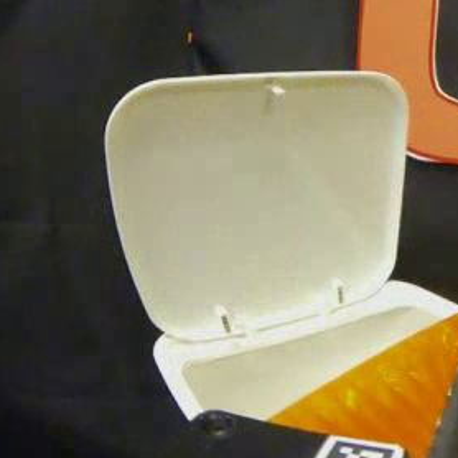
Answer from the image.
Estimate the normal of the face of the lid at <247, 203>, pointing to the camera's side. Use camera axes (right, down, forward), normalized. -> (0.35, 0.38, -0.86)
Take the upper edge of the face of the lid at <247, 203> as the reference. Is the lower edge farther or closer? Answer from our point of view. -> farther
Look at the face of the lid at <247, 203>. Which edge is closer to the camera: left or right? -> left
